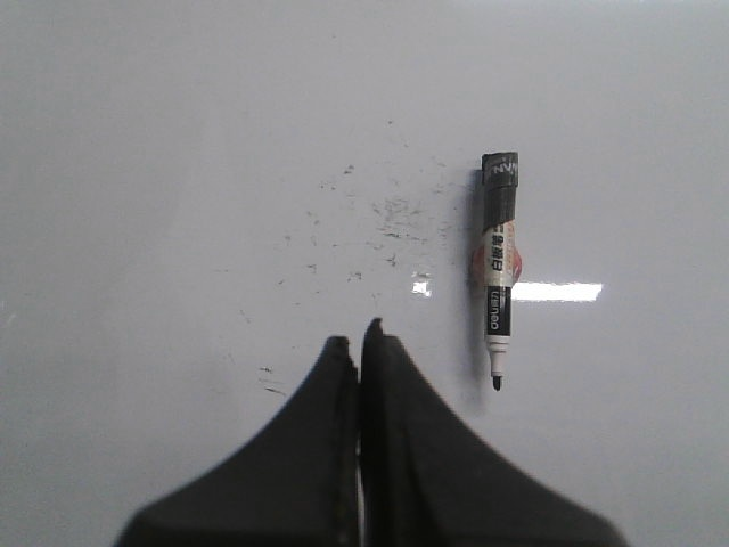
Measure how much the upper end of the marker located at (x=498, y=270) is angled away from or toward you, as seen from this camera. 6 degrees away
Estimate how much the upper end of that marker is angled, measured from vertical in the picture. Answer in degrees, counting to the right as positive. 1
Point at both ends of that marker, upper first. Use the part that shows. (x=501, y=152) and (x=496, y=390)
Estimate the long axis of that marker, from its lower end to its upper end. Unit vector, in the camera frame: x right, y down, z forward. x=0.05, y=-1.00, z=0.08
